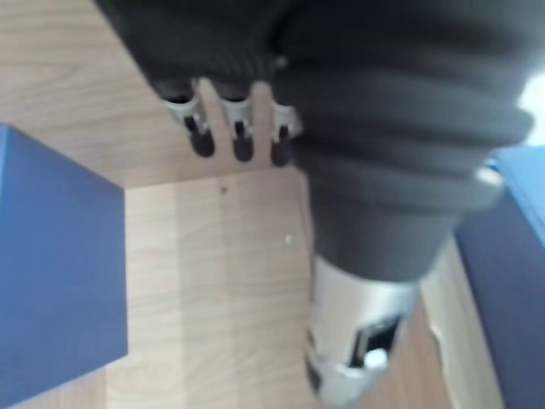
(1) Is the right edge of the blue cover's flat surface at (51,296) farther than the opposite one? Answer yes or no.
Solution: Yes
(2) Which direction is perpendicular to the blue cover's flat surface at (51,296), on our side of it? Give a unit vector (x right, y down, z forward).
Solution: (0.99, -0.15, -0.06)
